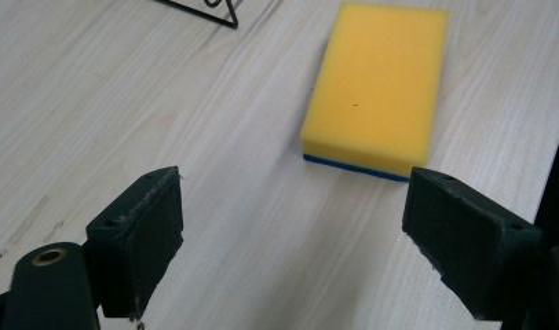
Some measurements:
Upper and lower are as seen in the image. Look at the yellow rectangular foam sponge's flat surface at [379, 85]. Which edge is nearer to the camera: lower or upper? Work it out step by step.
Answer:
Normal (right, down, forward): [-0.11, -0.36, -0.93]
Result: Lower.
